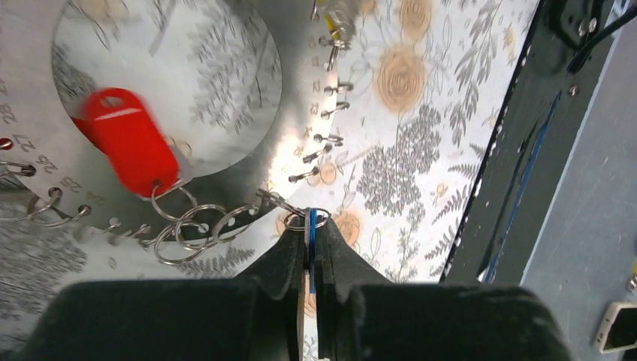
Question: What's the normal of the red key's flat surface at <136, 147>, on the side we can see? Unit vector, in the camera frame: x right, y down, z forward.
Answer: (0.38, -0.19, -0.90)

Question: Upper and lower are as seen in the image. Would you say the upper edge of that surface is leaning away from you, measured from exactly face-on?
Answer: Yes

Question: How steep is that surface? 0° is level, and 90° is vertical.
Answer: 24°

